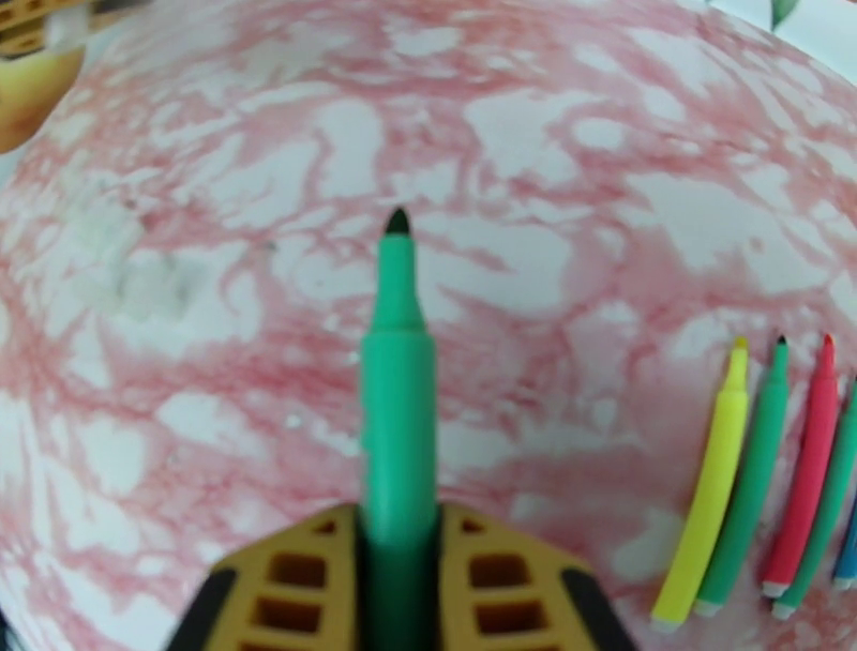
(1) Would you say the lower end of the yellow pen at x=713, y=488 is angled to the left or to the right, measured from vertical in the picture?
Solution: left
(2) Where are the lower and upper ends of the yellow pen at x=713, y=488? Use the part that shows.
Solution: x=661, y=630 and x=739, y=337
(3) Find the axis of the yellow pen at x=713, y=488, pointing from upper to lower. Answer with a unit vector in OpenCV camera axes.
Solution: x=-0.33, y=0.90, z=-0.27
